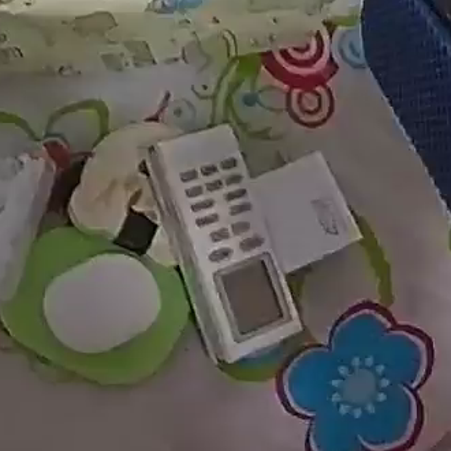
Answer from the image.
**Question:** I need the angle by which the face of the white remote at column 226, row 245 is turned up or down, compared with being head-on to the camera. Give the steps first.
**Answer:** Normal (right, down, forward): (0.48, -0.17, -0.86)
Result: 10° up

